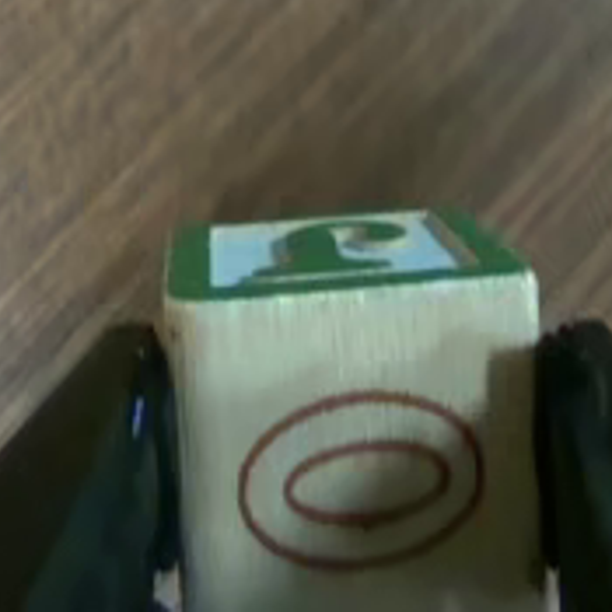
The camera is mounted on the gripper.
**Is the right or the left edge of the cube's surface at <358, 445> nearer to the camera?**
left

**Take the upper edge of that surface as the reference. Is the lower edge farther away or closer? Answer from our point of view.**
farther away

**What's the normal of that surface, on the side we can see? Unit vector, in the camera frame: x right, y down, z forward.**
[0.12, 0.37, -0.92]

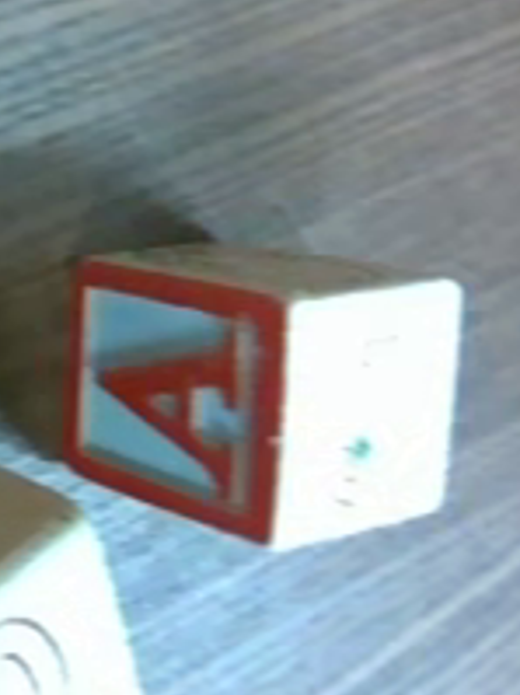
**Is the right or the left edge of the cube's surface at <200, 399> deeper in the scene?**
left

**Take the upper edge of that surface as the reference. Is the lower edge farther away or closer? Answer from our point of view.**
farther away

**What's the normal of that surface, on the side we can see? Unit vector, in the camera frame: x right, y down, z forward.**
[-0.58, 0.12, -0.80]

